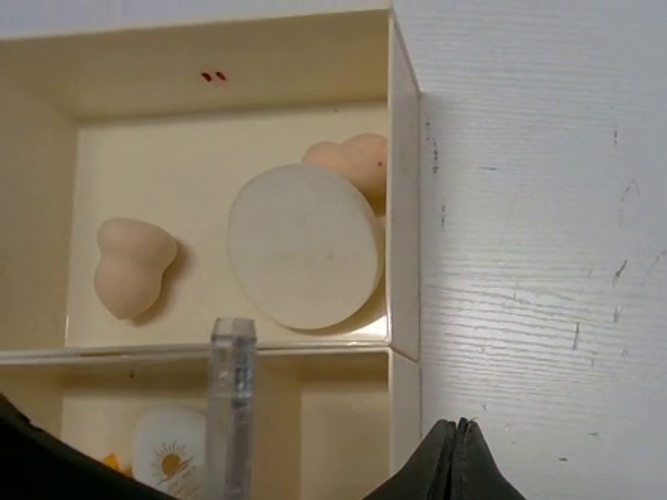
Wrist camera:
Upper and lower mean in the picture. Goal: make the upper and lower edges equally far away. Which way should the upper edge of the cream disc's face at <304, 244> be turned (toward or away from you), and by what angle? turn it away from me by 7°
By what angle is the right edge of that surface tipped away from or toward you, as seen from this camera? toward me by 27°
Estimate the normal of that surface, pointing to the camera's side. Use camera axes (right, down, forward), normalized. (-0.41, 0.11, -0.90)
